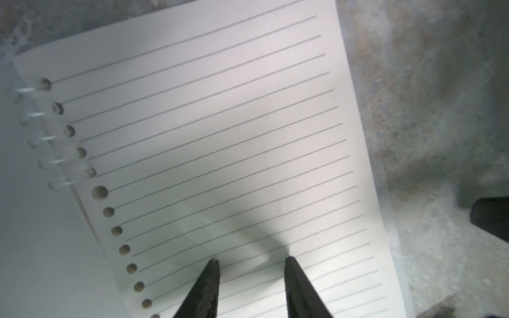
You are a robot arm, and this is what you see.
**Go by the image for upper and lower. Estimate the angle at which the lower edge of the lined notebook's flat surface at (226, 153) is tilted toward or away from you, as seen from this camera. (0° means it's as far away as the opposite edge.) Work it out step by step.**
Normal (right, down, forward): x=0.05, y=0.15, z=-0.99
Result: away by 7 deg

